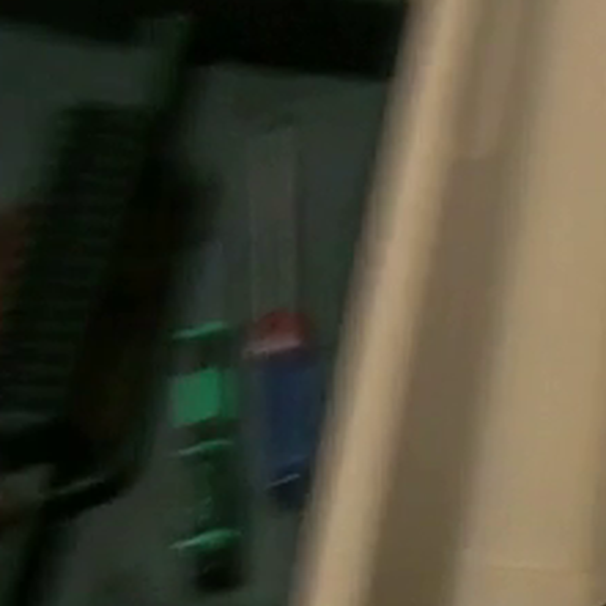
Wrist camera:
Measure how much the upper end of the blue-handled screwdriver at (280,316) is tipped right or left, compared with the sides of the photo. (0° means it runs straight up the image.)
4 degrees left.
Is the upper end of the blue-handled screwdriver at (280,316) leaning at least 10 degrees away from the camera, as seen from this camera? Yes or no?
Yes.
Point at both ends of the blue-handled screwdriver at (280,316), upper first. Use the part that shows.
(266,118) and (294,508)
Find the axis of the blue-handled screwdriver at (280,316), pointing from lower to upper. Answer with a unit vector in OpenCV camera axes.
(-0.05, -0.88, 0.47)
